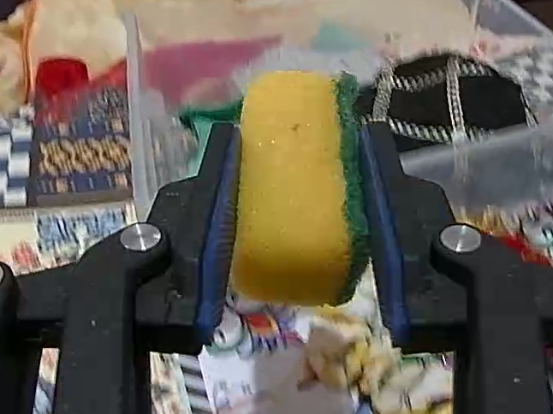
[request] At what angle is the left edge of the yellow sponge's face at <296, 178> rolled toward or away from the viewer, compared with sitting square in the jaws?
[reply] Toward by 1 degree.
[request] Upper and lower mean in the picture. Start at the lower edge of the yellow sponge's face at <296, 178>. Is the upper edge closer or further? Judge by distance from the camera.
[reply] Further.
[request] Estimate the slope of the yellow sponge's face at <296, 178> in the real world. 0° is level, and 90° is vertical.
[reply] 11 degrees.
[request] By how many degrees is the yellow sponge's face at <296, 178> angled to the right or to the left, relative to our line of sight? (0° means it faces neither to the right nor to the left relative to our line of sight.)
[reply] Right by 2 degrees.
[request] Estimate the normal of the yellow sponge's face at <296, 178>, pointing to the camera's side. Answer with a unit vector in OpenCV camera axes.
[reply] [-0.01, -0.52, -0.85]
